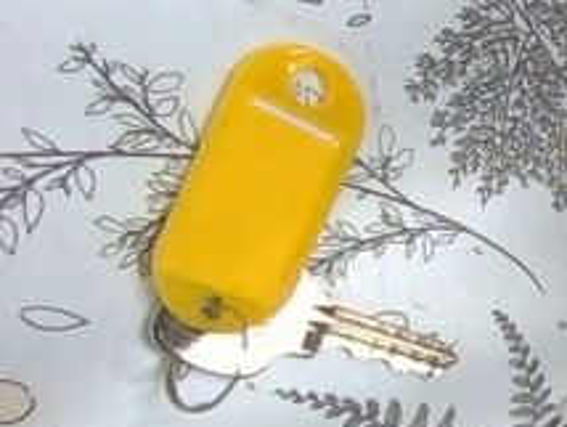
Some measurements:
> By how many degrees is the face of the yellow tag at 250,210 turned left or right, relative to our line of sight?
Right by 17 deg
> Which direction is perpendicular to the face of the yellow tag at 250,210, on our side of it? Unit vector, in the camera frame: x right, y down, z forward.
[0.31, 0.08, -0.95]
